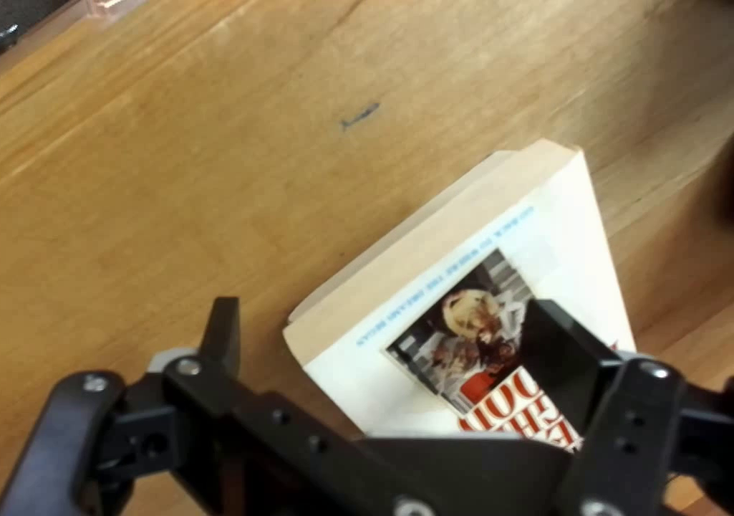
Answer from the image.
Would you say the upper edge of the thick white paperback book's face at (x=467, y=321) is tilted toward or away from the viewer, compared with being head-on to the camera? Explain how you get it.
Normal (right, down, forward): [0.36, 0.41, -0.84]
Result: Toward.
